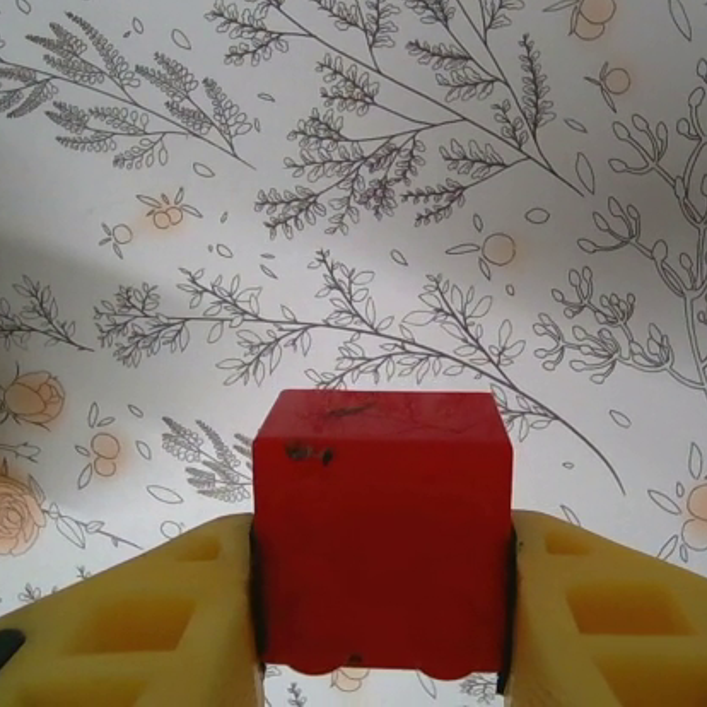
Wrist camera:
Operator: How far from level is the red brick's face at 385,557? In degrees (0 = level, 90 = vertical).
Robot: 3°
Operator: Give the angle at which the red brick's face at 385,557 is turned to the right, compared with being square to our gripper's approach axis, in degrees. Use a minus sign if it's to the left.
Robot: -3
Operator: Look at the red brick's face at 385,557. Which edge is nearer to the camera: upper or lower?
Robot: The upper edge
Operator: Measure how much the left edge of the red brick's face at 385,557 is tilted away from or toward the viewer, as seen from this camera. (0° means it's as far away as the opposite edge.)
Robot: Away from the viewer by 2°
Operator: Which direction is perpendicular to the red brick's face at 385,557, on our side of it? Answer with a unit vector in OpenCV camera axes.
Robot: x=-0.07, y=0.23, z=-0.97
